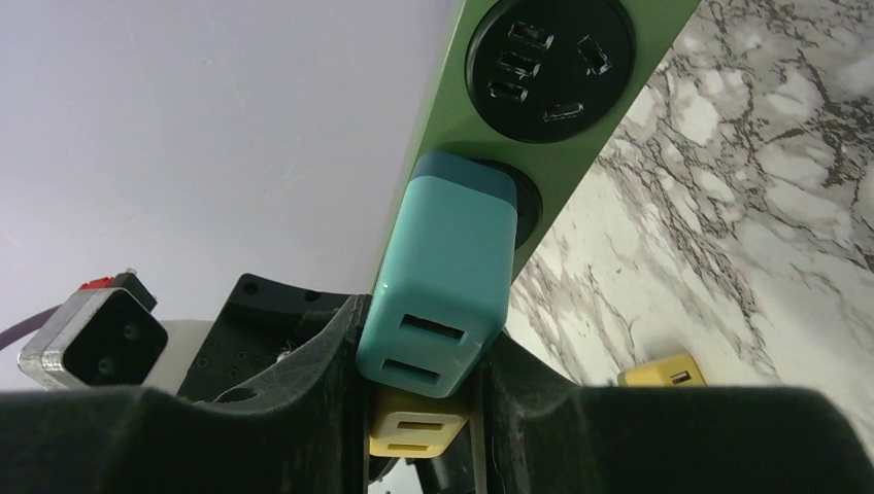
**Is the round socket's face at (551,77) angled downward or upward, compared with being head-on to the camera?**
Down

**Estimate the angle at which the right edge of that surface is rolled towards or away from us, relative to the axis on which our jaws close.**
4° towards

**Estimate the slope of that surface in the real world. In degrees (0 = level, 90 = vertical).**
68°

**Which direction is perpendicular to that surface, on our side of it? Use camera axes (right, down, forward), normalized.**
(-0.07, 0.66, -0.75)

